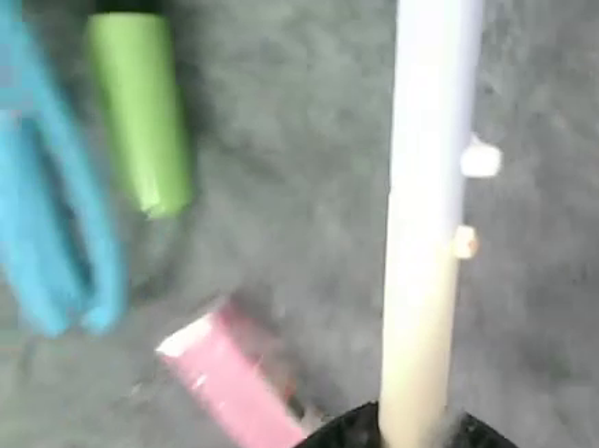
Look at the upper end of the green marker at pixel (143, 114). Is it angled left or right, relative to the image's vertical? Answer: Left.
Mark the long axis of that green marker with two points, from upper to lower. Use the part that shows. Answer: (121, 0) and (163, 217)
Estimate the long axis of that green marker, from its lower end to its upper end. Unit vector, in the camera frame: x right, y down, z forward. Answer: [-0.08, -0.96, -0.28]
